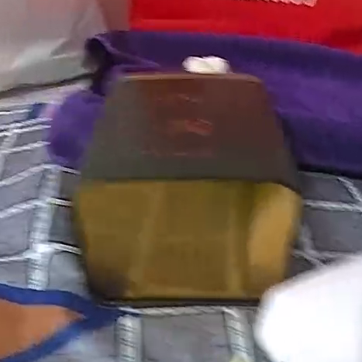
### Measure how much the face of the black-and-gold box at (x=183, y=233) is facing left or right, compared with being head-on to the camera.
left by 2°

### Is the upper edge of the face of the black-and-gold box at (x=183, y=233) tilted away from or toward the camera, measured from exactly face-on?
toward the camera

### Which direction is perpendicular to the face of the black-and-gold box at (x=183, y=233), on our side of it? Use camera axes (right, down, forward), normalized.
(-0.03, 0.53, -0.85)

